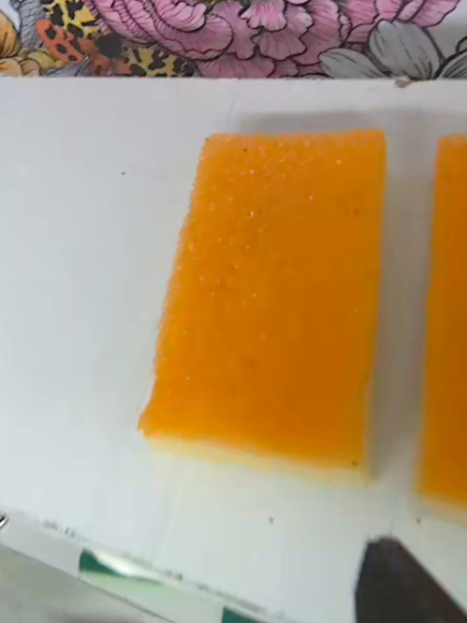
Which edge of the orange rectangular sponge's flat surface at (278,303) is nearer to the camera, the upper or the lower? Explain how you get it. Normal (right, down, forward): x=-0.18, y=-0.50, z=-0.85
Result: Lower
